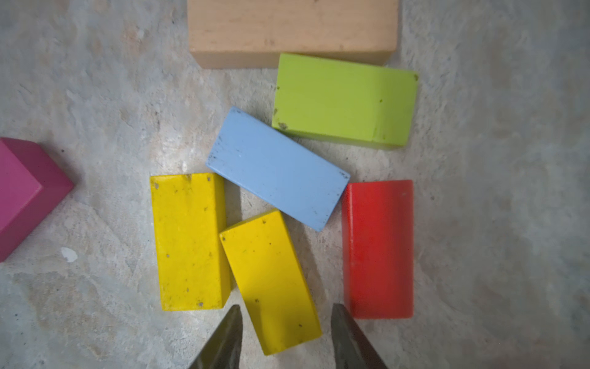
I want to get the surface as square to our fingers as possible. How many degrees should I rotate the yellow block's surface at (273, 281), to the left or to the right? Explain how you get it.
Normal (right, down, forward): x=0.01, y=0.03, z=-1.00
Fingers: x=-0.03, y=-0.41, z=0.91
Result: turn it to the right by 1 deg
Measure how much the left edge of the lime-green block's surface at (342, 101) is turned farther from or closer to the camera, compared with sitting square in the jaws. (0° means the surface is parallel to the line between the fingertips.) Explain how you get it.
Normal (right, down, forward): x=0.05, y=0.04, z=-1.00
Line between the fingertips: x=1.00, y=0.01, z=0.03
Result: closer to the camera by 1 deg
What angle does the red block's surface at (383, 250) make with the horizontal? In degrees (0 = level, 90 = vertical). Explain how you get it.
Normal (right, down, forward): x=0.01, y=0.02, z=-1.00
Up: x=0.03, y=0.02, z=-1.00
Result: 1 deg
